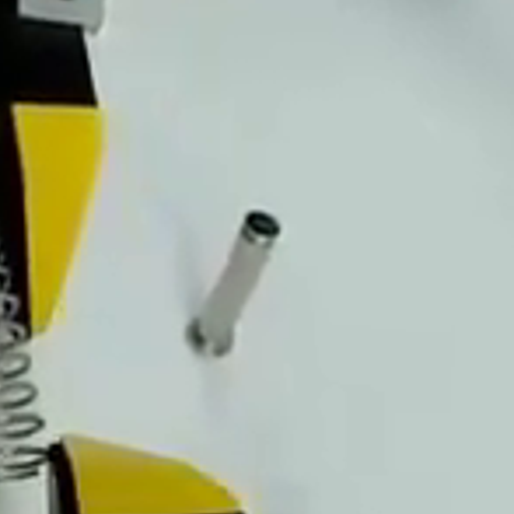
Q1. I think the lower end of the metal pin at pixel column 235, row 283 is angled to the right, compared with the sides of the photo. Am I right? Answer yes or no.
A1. No.

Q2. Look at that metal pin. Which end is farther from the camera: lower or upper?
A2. Lower.

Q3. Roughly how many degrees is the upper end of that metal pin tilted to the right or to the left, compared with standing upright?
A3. 0 degrees.

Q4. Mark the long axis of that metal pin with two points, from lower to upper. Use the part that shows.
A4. column 201, row 351 and column 266, row 215

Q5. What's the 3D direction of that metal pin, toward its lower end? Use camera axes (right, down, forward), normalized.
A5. [-0.30, 0.64, 0.70]

